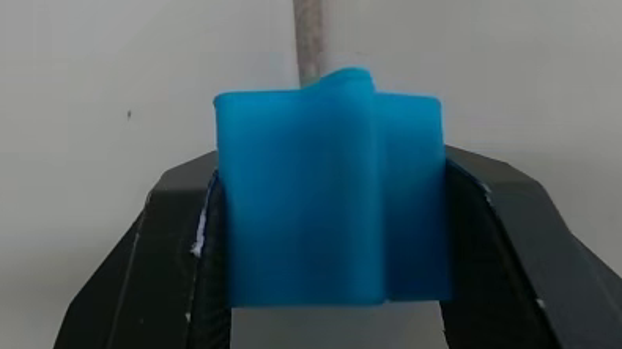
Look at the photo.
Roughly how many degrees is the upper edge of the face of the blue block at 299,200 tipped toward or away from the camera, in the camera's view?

0°

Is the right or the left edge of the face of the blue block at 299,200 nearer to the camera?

Right

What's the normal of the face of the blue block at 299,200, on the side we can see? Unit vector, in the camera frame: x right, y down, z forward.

(-0.23, -0.04, -0.97)

